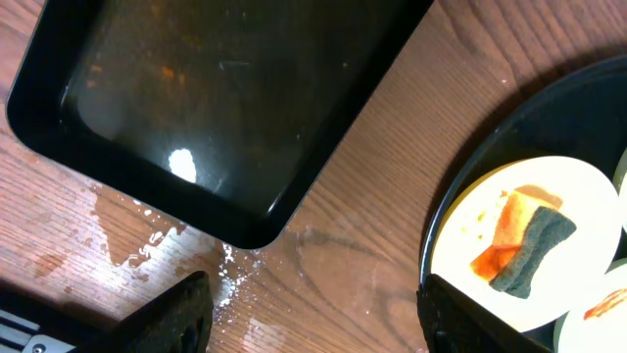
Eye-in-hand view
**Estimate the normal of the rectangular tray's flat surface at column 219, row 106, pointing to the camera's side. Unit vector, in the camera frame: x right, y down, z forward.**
(0.11, 0.31, -0.95)

